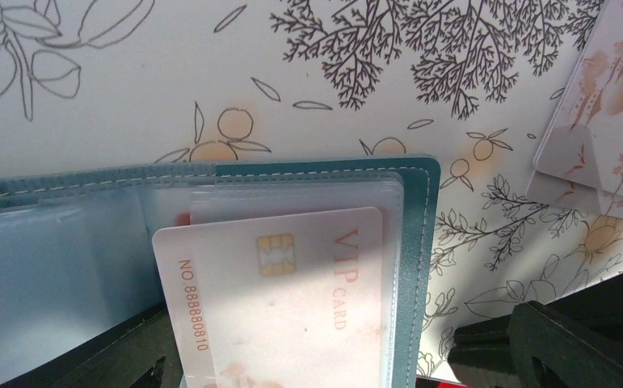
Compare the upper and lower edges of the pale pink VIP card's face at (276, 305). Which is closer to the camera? Upper.
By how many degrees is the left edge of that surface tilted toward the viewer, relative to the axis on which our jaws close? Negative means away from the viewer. 14
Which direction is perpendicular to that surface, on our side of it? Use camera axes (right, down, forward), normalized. (0.13, 0.32, -0.94)
